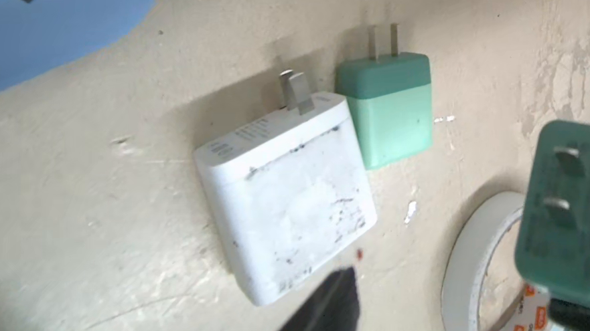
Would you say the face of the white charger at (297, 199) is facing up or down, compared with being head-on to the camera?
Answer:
Down.
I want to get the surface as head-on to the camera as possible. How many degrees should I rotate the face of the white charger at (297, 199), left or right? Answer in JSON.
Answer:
{"turn": "left", "degrees": 25}
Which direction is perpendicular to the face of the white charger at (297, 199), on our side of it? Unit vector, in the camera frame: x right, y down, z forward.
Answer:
[0.39, 0.23, -0.89]
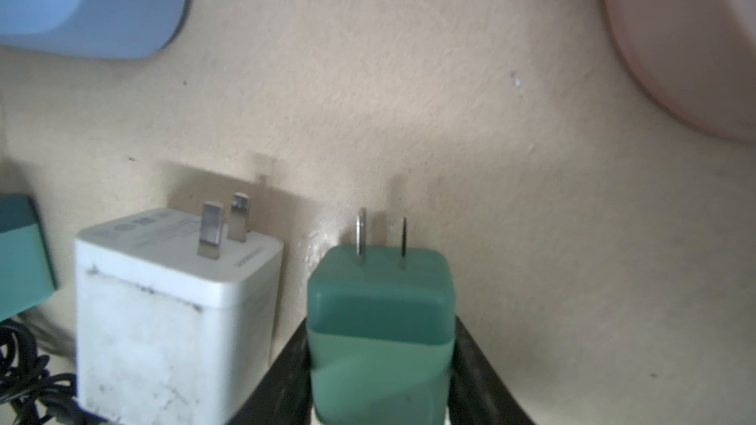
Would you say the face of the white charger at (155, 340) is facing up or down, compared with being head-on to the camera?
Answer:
Down.
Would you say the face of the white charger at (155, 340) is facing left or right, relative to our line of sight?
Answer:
Left.
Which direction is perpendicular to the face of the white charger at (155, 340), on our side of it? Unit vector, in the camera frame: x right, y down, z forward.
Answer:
[-0.16, 0.27, -0.95]
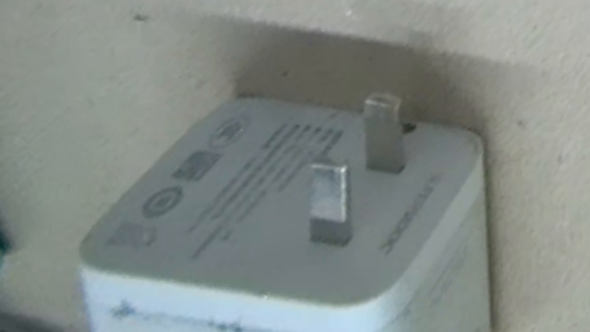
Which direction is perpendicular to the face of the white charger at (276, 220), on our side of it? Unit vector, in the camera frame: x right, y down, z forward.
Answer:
[-0.20, -0.67, -0.71]
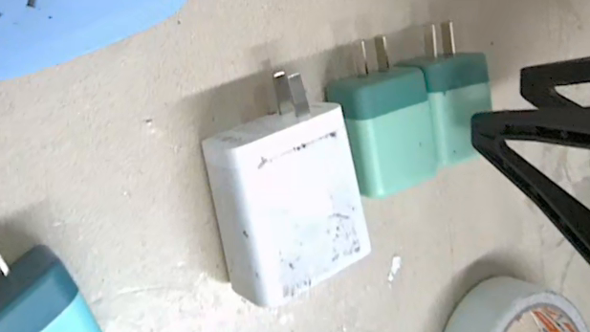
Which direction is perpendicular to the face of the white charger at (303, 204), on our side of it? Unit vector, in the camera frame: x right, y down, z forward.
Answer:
[0.54, 0.11, -0.83]
